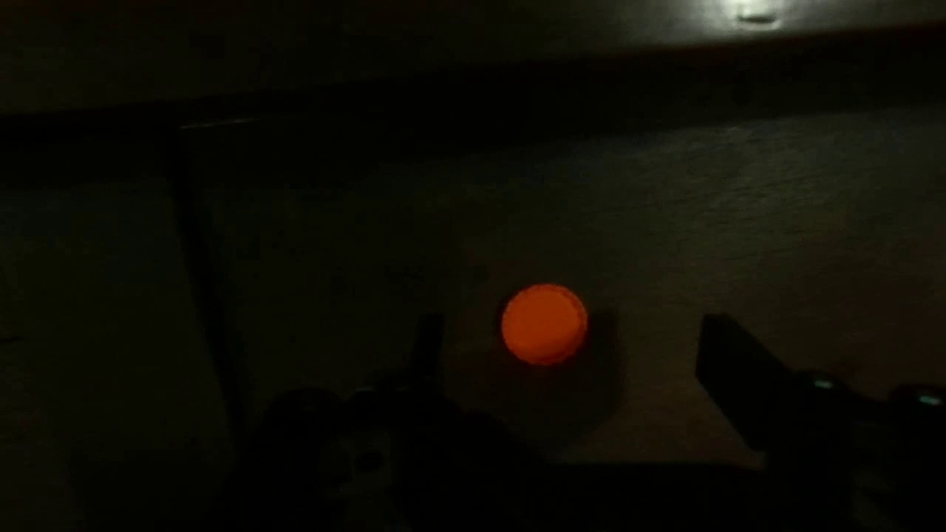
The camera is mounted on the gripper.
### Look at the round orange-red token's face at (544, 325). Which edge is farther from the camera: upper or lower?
Lower

